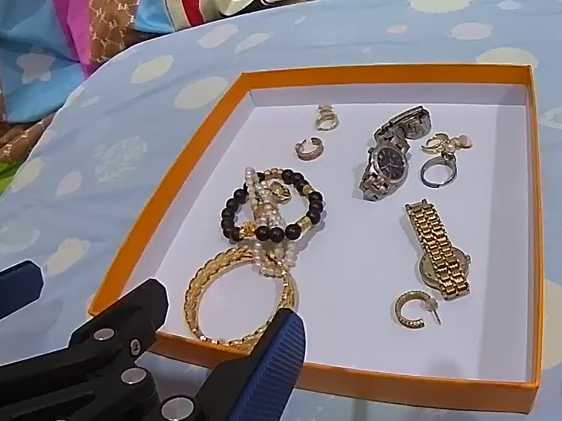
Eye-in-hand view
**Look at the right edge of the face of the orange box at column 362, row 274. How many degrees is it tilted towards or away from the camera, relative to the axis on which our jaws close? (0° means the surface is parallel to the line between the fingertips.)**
Towards by 3°

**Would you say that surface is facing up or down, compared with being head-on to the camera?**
Up

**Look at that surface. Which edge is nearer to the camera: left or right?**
Right

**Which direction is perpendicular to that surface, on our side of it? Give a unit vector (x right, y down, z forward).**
(-0.31, -0.67, -0.68)

